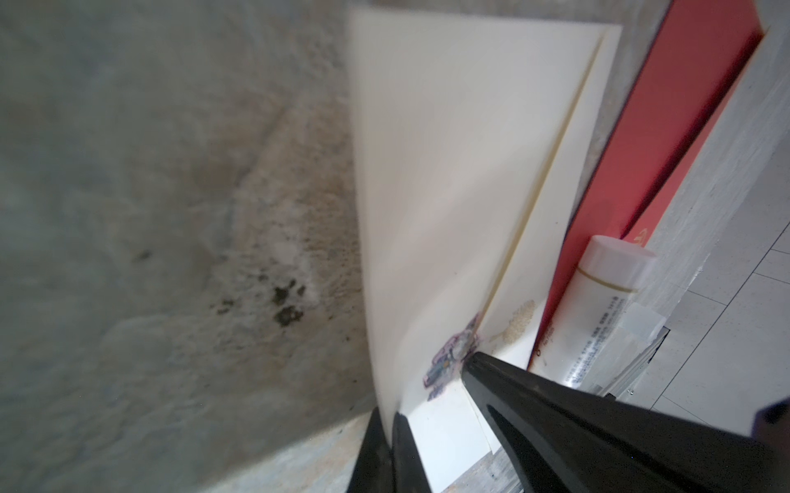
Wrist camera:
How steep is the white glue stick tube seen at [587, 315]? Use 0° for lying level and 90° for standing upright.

2 deg

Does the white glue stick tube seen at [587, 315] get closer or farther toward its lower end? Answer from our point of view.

farther

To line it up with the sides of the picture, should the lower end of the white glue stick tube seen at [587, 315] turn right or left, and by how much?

turn it 29 deg right

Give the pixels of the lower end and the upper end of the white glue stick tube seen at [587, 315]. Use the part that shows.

[549, 384] and [628, 241]

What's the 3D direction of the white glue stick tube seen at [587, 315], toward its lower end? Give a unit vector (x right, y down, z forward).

(-0.14, 0.90, 0.42)

